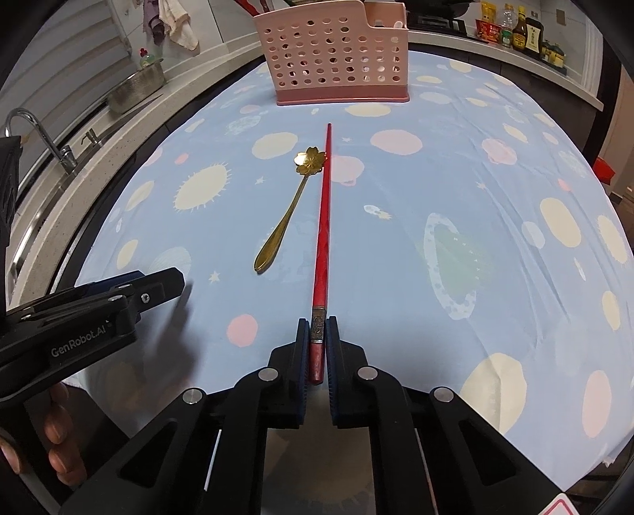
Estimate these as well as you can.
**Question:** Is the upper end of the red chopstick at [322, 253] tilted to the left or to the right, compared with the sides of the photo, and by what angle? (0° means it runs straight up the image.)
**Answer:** Right by 3°

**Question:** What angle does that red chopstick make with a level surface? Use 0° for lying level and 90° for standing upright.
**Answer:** 1°

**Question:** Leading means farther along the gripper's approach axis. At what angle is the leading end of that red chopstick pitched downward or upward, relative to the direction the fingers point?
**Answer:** Up by 45°

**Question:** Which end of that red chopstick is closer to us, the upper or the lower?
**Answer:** Lower

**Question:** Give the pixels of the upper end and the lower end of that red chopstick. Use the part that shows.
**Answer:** [329, 123] and [314, 384]

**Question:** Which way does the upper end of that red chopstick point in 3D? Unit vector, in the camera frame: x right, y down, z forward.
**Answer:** (0.06, -0.84, 0.53)

